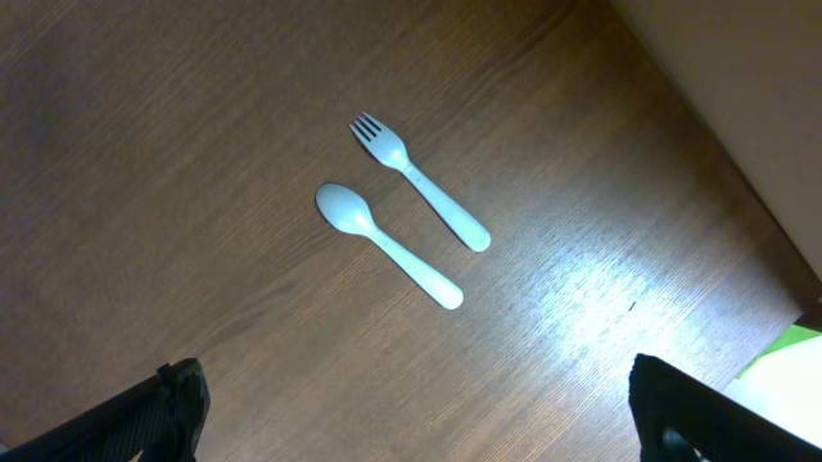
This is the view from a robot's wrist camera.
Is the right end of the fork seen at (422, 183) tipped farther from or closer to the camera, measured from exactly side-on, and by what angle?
Farther by 8 deg.
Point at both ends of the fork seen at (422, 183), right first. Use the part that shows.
(486, 247) and (356, 118)
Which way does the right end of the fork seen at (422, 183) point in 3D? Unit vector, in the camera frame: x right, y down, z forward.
x=0.71, y=0.68, z=0.19
